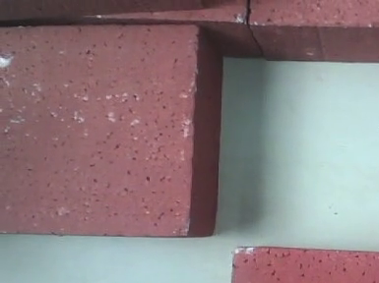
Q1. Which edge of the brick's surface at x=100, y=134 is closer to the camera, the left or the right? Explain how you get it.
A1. Normal (right, down, forward): (-0.32, -0.21, -0.92)
Result: right

